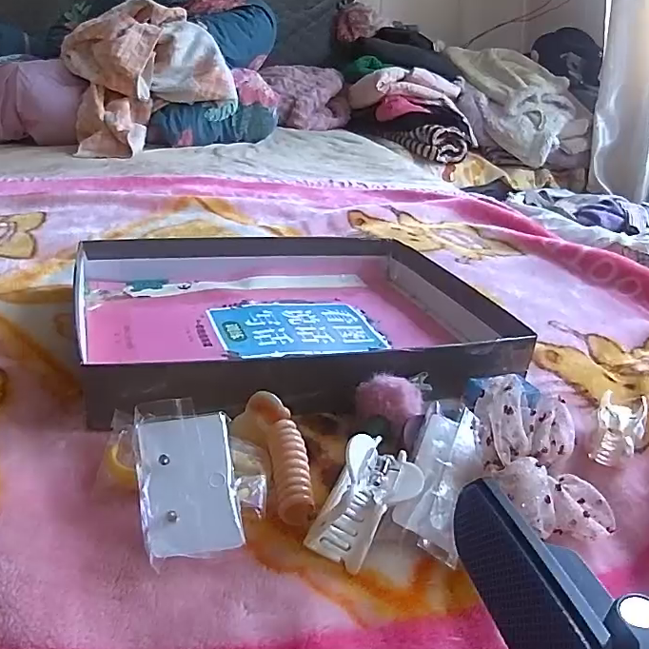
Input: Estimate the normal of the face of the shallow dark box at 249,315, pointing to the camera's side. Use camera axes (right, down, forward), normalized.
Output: x=0.13, y=-0.90, z=-0.41
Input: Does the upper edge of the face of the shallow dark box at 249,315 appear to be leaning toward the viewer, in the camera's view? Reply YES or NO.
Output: NO
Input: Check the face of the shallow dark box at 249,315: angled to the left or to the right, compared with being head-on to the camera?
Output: to the right
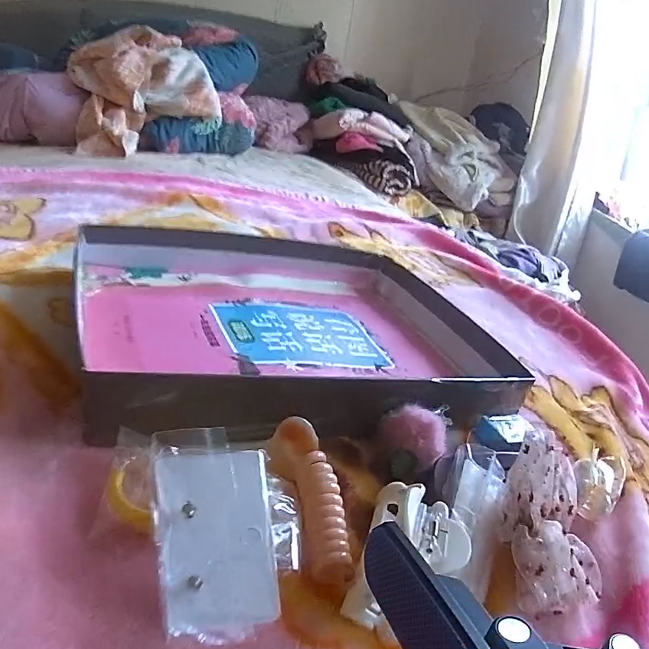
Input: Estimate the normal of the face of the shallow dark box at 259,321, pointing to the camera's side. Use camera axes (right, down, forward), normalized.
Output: x=0.28, y=-0.87, z=-0.40
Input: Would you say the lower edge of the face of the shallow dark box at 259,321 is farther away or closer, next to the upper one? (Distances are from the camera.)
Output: closer
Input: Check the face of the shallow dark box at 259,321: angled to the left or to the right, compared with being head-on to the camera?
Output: to the right
